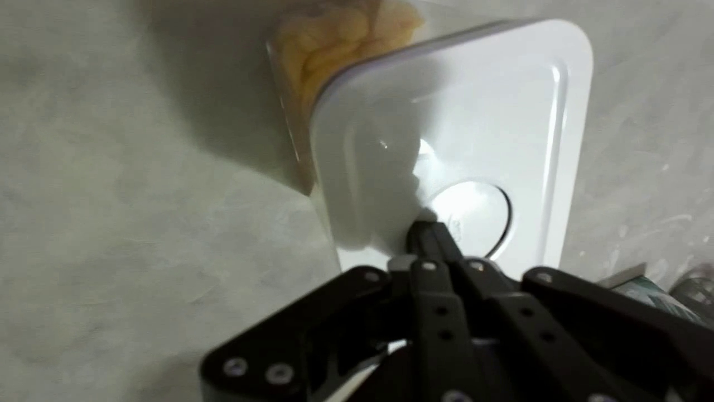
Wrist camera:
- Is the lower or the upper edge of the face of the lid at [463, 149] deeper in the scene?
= Lower
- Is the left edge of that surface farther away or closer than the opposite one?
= Closer
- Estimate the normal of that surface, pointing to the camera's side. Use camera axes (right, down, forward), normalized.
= x=0.25, y=0.54, z=-0.80
